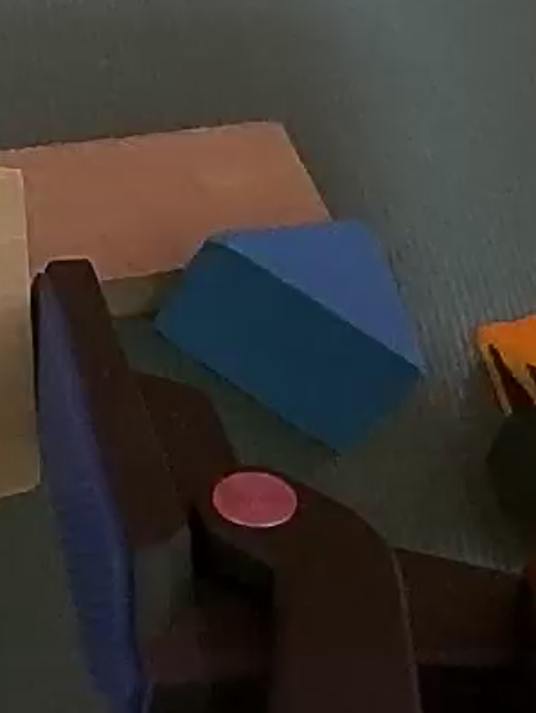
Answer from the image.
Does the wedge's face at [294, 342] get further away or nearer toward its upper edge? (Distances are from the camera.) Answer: Nearer
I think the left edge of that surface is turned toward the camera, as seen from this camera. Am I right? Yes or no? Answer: No
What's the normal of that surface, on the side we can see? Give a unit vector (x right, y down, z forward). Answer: x=-0.34, y=0.68, z=-0.65
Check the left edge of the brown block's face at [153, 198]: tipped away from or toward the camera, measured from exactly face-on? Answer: Toward
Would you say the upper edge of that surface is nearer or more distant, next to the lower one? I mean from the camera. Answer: More distant
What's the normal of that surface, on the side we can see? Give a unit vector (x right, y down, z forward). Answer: x=0.36, y=-0.46, z=-0.81
